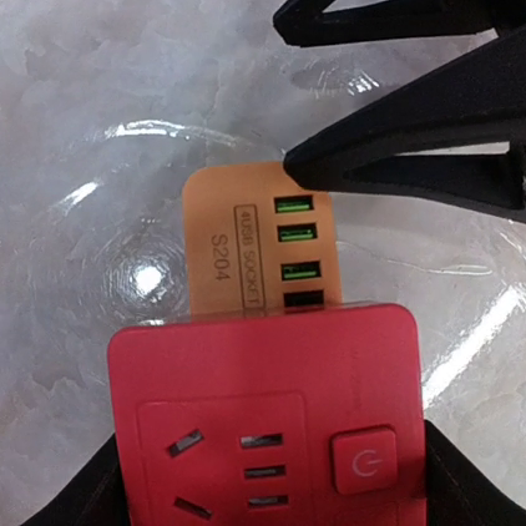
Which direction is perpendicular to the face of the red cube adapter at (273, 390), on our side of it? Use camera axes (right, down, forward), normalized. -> [0.01, -0.09, -1.00]
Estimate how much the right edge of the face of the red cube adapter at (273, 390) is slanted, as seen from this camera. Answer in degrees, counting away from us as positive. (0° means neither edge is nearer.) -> 2
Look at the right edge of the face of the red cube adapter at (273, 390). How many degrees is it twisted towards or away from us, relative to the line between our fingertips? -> 2° away.
